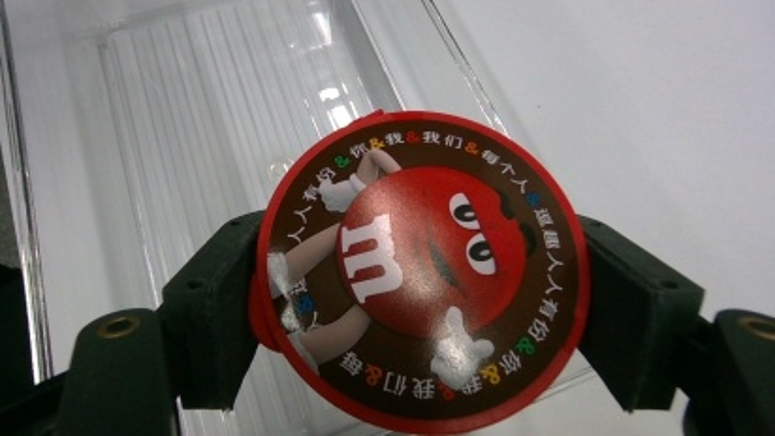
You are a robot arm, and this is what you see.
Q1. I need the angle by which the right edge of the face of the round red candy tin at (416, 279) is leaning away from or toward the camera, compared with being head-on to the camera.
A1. away from the camera by 6°

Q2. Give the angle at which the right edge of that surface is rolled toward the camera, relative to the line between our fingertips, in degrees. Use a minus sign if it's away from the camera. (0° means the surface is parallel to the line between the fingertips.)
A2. 0

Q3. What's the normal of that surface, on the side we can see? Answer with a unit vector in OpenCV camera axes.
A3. (0.04, -0.26, -0.97)

